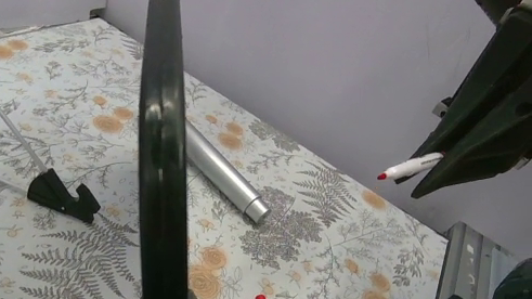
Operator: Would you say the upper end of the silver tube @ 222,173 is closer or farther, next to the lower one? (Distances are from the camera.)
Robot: Farther.
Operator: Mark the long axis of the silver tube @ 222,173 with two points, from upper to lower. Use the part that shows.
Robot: 180,128 and 264,218
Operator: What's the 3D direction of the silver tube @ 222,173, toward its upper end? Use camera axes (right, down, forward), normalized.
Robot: (-0.66, -0.67, 0.34)
